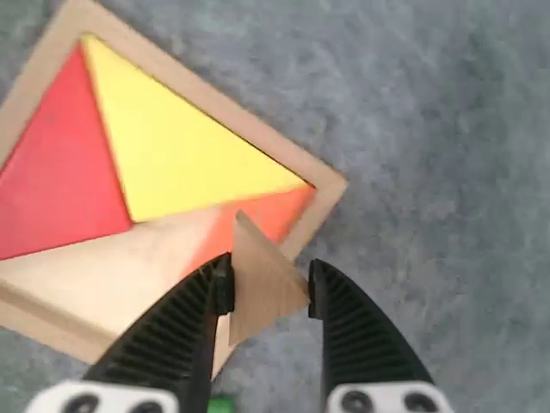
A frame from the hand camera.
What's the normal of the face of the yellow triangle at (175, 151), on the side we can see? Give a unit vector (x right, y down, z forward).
[0.09, 0.20, -0.97]
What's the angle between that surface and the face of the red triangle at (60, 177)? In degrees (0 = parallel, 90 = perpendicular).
2°
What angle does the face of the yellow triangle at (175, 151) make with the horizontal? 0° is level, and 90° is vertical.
1°
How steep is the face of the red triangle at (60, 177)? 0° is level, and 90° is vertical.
1°
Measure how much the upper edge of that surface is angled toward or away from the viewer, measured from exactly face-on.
toward by 7°
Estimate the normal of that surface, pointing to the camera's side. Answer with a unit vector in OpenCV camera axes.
[0.12, 0.17, -0.98]
